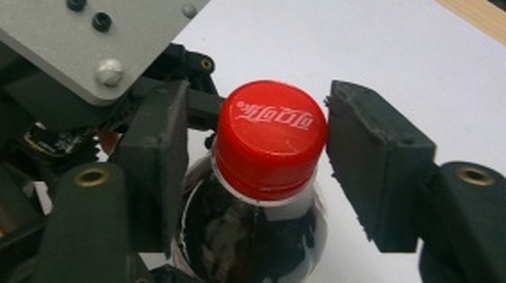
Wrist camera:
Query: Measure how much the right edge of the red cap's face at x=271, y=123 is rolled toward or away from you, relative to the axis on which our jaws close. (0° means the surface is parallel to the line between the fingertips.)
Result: 5 deg away.
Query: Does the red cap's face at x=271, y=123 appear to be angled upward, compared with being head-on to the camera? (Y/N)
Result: Y
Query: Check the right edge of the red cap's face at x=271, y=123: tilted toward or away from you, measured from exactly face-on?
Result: Away.
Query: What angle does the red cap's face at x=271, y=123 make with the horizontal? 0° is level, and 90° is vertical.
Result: 5 deg.
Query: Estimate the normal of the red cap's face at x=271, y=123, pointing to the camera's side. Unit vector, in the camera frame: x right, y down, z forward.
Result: [0.16, -0.60, -0.79]
